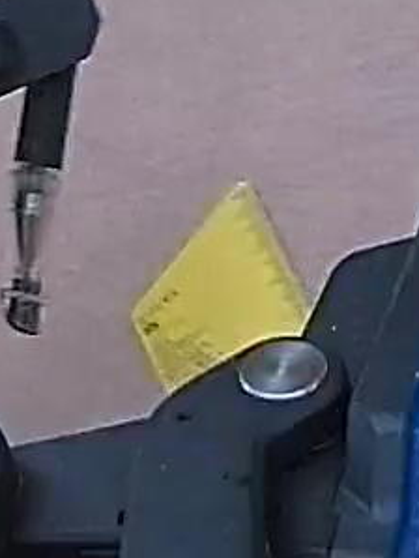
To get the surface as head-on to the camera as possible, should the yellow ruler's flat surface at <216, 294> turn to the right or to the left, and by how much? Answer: turn it 45° right
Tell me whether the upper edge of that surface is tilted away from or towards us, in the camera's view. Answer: away
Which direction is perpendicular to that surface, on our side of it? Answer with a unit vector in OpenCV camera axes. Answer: x=-0.70, y=-0.15, z=-0.70
